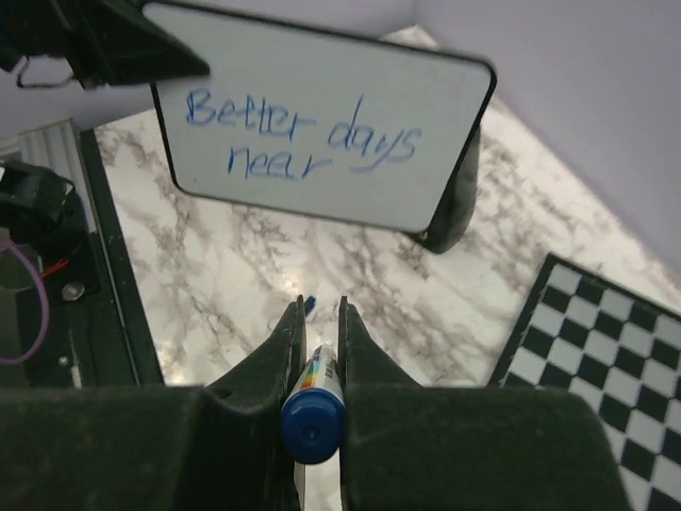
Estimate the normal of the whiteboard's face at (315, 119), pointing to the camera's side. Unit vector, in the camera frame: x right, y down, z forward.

[-0.10, 0.77, -0.63]

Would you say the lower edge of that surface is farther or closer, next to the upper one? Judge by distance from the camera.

farther

